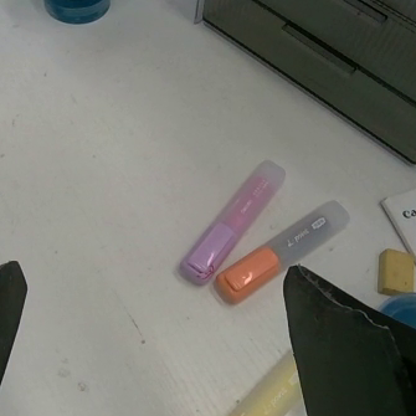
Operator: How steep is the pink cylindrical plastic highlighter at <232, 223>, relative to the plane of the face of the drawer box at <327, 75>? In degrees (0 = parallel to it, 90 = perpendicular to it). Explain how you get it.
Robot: Ends: upper <277, 165>; lower <188, 280>
Axis, lower to upper (right, down, forward): [0.54, -0.65, 0.53]
Other normal: [-0.64, 0.64, -0.44]
Result: 82 degrees.
